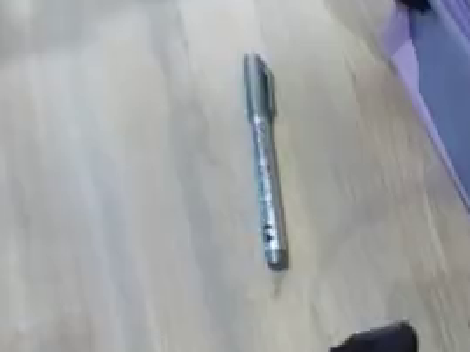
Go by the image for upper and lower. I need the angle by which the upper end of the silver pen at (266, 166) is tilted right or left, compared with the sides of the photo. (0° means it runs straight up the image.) left by 6 degrees
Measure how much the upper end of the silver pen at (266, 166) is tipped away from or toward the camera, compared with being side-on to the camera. away by 31 degrees
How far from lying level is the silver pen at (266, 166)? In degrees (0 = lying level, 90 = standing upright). 0 degrees
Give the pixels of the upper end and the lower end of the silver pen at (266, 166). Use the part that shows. (255, 55) and (277, 270)
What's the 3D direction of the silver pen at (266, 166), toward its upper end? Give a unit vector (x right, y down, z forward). x=-0.04, y=-0.87, z=0.50
